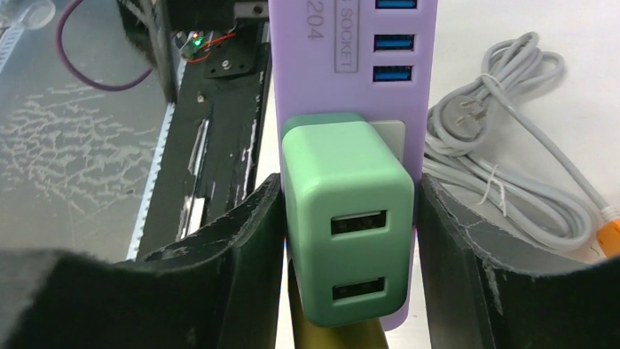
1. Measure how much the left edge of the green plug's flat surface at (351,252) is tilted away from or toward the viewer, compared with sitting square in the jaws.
13° toward
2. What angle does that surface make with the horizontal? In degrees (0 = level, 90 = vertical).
56°
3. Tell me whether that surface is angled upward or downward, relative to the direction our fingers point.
up
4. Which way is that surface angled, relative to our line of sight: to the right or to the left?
right
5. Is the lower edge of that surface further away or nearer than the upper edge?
further away
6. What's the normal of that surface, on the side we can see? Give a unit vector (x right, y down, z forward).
[0.11, 0.46, -0.88]
